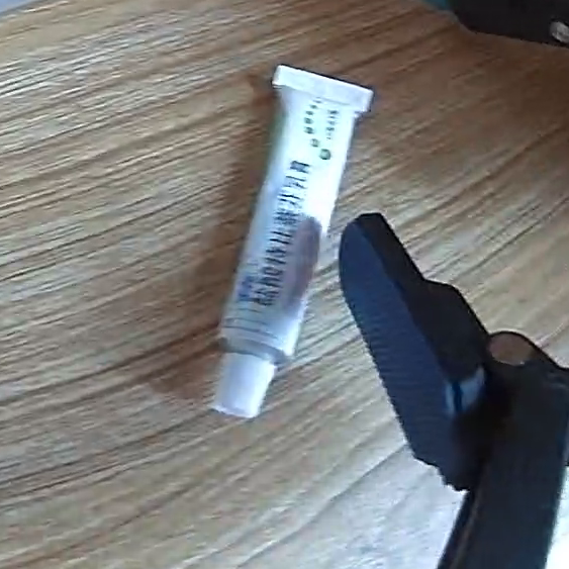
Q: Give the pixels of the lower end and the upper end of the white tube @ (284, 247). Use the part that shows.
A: (232, 417) and (325, 74)
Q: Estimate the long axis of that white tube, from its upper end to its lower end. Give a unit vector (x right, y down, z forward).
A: (-0.23, 0.90, -0.36)
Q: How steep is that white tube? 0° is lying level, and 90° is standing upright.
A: 2 degrees.
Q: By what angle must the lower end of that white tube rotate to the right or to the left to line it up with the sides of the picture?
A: Turn it to the right by 15 degrees.
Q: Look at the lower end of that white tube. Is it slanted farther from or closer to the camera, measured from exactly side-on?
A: Closer to the camera.
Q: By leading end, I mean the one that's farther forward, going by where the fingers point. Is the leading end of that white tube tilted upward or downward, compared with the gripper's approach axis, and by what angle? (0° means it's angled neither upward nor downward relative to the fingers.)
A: Upward by 36 degrees.
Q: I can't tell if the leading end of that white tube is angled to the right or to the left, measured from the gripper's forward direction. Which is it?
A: To the right.
